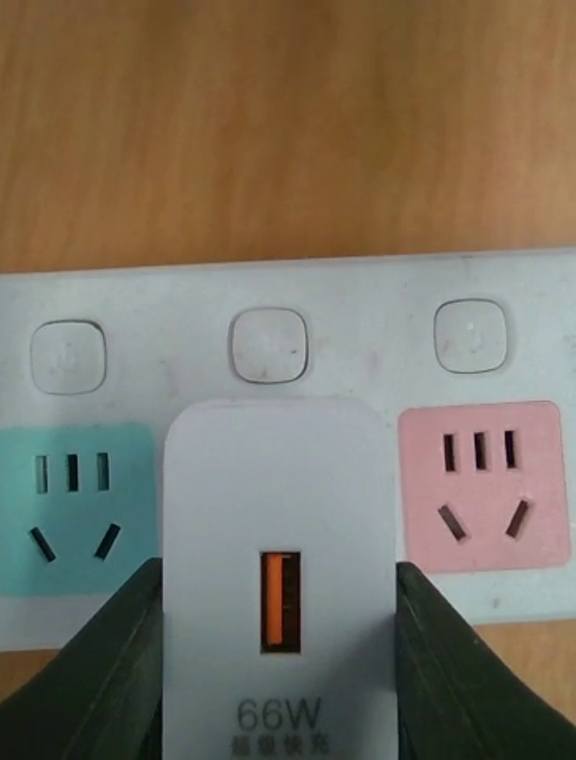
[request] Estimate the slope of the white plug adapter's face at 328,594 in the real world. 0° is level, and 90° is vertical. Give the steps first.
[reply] Normal (right, down, forward): (0.04, -0.07, -1.00)
Up: (0.03, -0.04, -1.00)
Result: 2°
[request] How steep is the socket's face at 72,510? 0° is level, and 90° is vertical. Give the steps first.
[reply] Normal (right, down, forward): (0.02, -0.03, -1.00)
Up: (0.03, -0.04, -1.00)
Result: 1°
